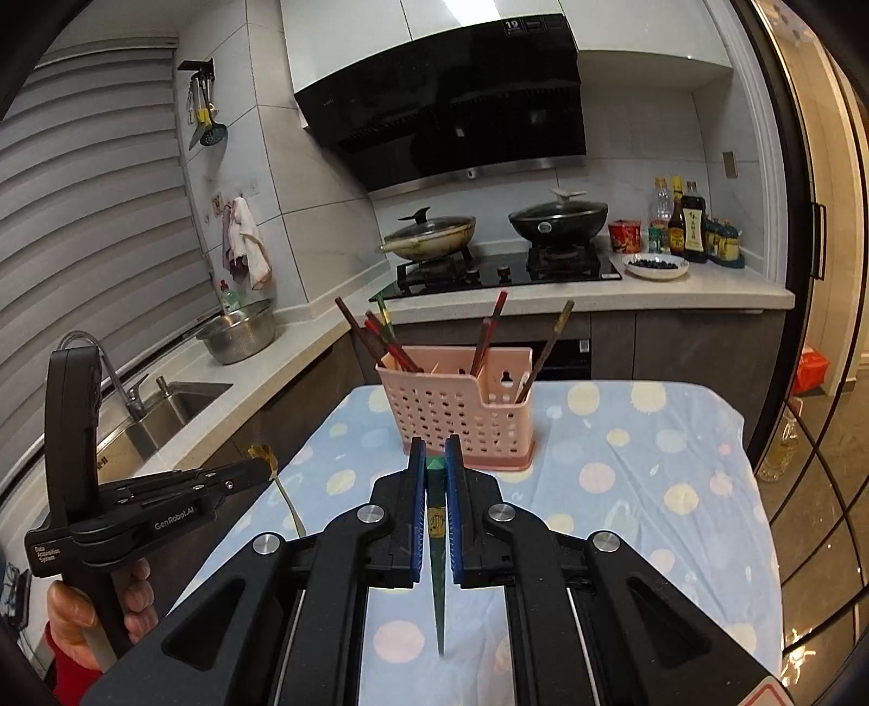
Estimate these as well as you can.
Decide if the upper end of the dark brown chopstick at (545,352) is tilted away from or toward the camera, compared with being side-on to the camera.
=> Toward the camera
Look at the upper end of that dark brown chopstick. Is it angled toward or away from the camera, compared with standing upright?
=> Away from the camera
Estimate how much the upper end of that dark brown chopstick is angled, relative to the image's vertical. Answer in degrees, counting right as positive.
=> 28
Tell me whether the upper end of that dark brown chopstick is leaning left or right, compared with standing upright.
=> Right
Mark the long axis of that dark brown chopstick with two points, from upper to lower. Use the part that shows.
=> (572,300) and (517,404)
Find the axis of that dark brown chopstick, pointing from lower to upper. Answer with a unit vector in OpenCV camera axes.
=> x=0.35, y=-0.85, z=-0.40
